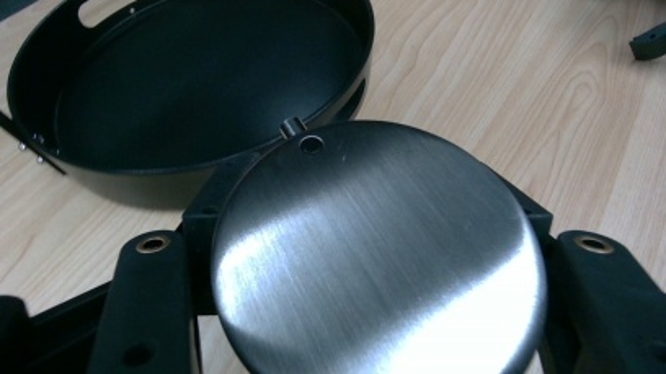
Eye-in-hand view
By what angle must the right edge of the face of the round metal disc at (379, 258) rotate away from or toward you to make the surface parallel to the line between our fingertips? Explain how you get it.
Normal (right, down, forward): x=-0.03, y=-0.56, z=-0.83
Line between the fingertips: x=1.00, y=0.00, z=0.04
Result: turn it away from me by 3 degrees
